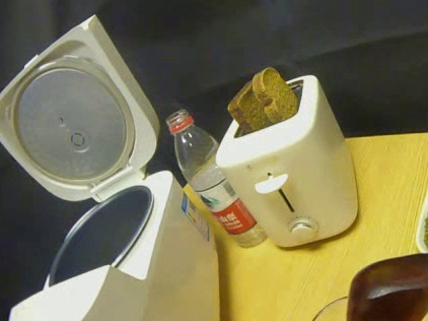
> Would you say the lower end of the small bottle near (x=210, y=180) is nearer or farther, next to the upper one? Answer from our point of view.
farther
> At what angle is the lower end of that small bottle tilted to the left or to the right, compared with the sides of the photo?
right by 31°
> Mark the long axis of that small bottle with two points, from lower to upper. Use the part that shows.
(x=253, y=246) and (x=173, y=112)
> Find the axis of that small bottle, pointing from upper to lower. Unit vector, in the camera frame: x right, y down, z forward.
x=0.45, y=0.86, z=0.22
